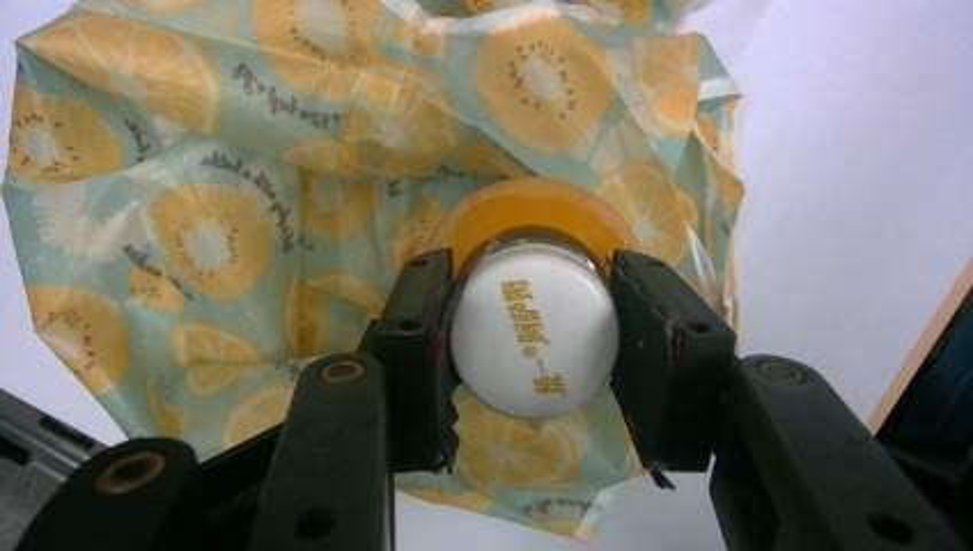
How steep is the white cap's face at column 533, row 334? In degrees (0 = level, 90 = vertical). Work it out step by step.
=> Normal (right, down, forward): (-0.05, 0.18, -0.98)
Up: (-0.08, 0.09, -0.99)
Result: 5 degrees
